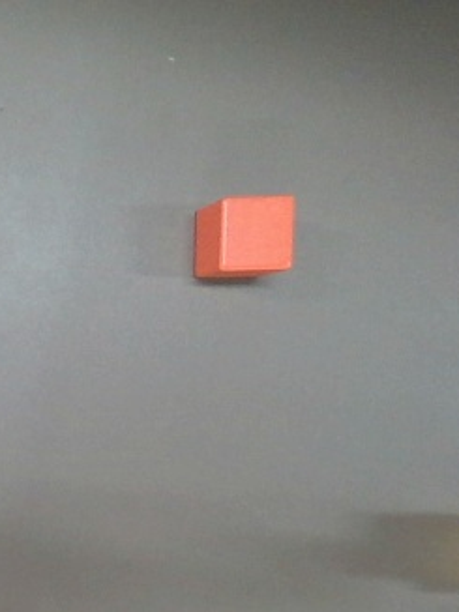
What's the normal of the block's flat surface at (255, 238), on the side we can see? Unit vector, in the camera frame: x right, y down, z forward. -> x=0.33, y=0.00, z=-0.94
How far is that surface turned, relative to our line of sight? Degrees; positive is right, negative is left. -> 21
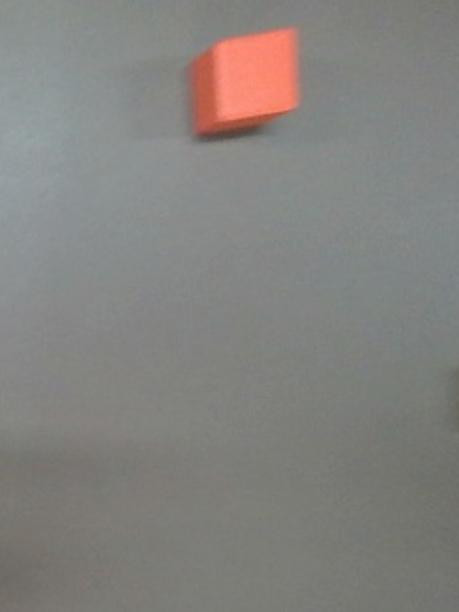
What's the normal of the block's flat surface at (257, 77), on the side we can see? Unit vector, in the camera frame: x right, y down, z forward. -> x=0.30, y=0.11, z=-0.95
